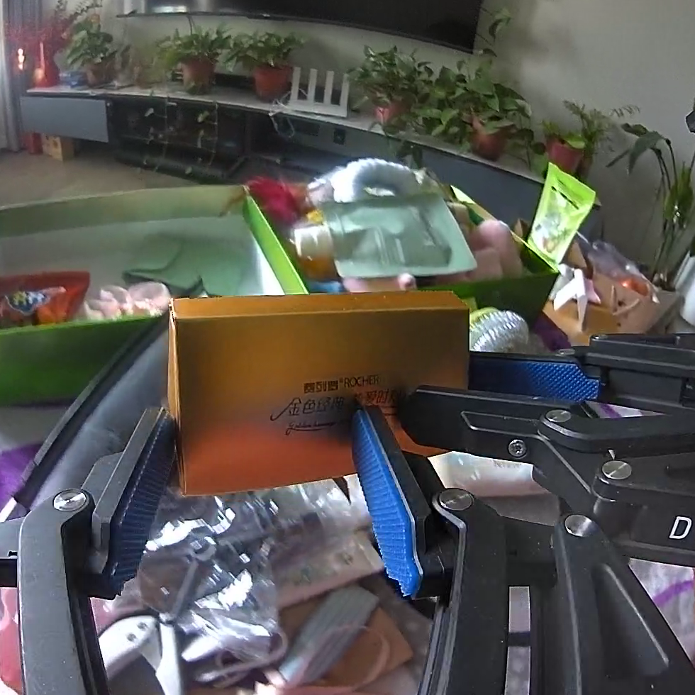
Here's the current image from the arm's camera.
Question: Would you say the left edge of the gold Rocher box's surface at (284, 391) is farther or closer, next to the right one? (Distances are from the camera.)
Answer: closer

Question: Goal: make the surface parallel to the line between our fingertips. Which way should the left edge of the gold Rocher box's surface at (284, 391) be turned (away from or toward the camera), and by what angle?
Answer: turn it 12° away from the camera

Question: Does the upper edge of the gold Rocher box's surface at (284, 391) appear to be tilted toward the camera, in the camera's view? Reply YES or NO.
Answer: YES

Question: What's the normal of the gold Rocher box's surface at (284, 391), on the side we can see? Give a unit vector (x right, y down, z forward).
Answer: (0.39, 0.20, -0.90)

